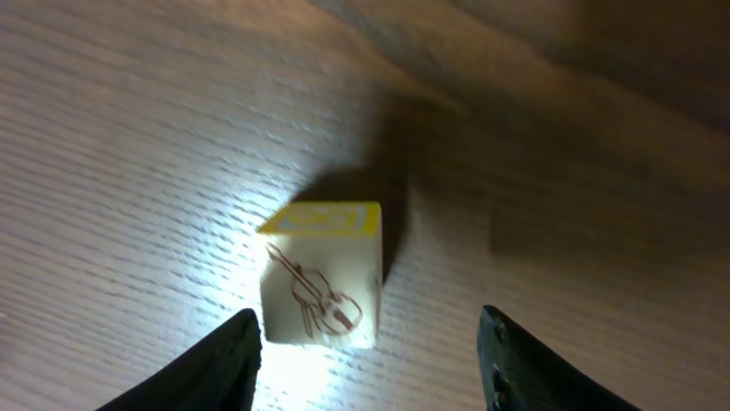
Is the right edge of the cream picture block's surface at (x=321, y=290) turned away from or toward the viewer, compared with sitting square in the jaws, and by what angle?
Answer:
2° toward
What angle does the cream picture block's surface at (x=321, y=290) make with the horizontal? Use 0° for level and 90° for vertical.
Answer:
6°
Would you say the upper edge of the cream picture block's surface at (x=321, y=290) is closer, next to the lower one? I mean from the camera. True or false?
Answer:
true
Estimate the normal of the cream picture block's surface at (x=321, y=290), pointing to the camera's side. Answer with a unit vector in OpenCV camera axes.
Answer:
x=-0.04, y=0.17, z=-0.99
